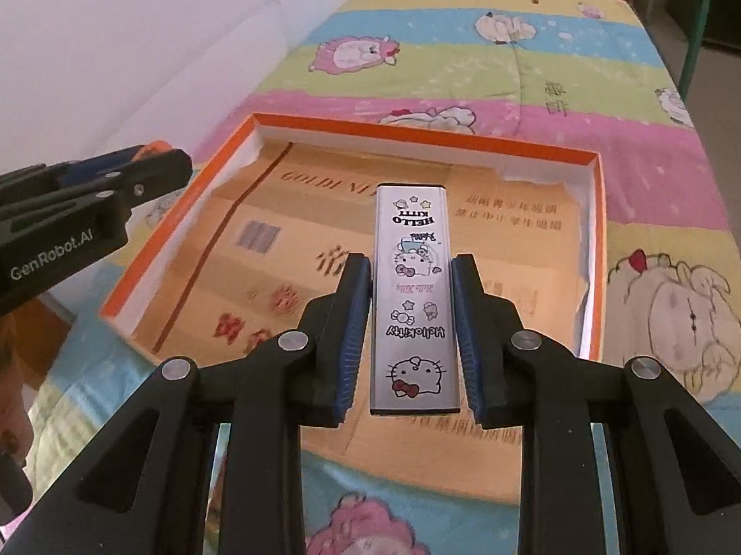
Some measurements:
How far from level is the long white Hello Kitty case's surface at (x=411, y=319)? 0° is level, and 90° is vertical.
10°

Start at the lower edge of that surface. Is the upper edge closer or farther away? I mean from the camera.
farther away

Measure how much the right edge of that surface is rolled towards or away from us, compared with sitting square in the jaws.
towards us by 1°

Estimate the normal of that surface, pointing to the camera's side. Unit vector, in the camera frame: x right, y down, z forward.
[-0.11, -0.37, -0.92]

